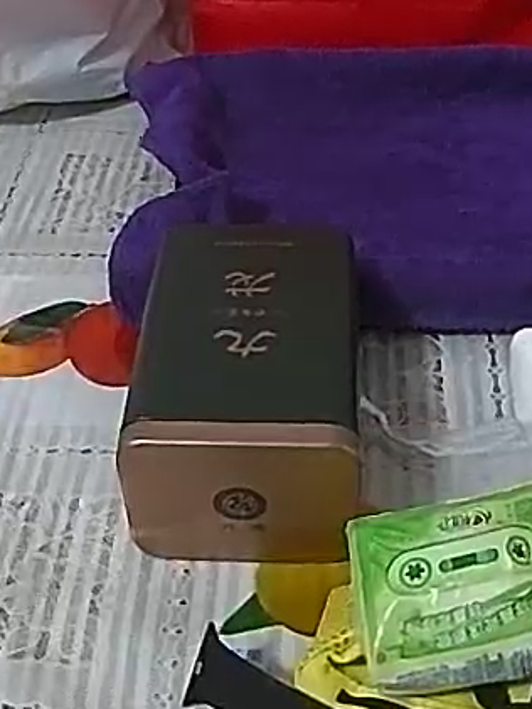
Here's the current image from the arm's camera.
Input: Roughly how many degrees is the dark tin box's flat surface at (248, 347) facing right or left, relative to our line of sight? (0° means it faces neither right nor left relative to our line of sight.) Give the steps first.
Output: Normal (right, down, forward): [-0.03, -0.72, -0.69]
Result: left by 4 deg
